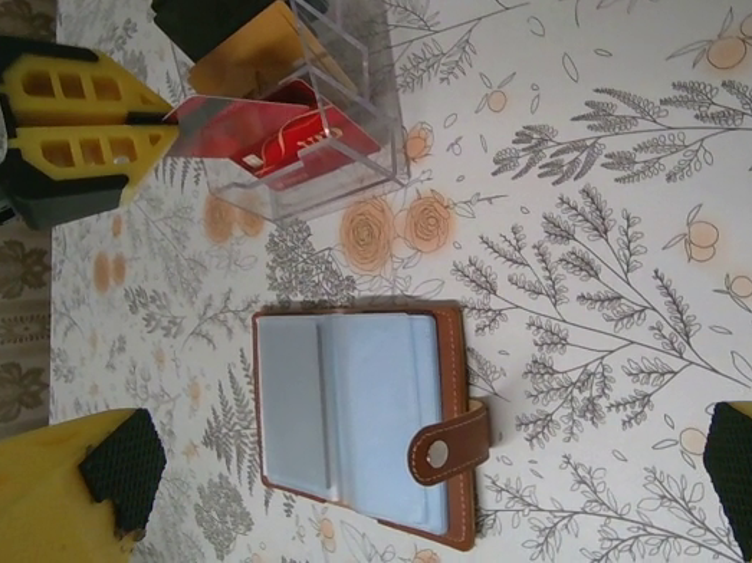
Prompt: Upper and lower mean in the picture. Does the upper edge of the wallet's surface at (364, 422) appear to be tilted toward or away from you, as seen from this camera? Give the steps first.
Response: Normal (right, down, forward): x=-0.71, y=0.08, z=-0.70
Result: Toward.

